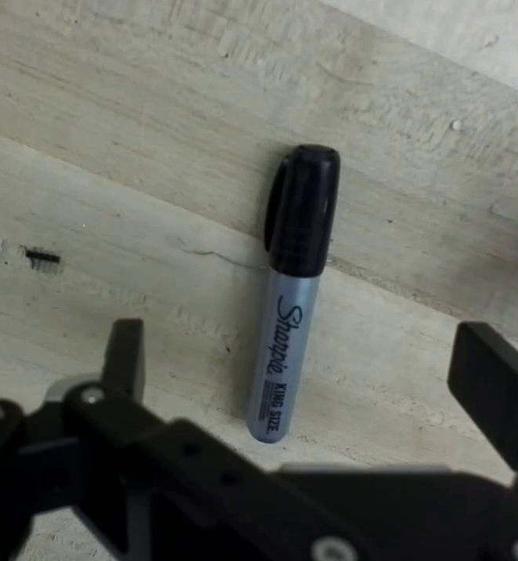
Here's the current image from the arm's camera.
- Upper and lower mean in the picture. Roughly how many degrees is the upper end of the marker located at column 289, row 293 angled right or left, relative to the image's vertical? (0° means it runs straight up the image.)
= 8° right
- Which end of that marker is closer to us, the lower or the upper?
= The upper end
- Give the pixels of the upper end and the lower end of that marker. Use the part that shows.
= column 311, row 144 and column 268, row 442
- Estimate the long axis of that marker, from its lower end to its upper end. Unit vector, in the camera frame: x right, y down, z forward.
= [0.11, -0.90, -0.42]
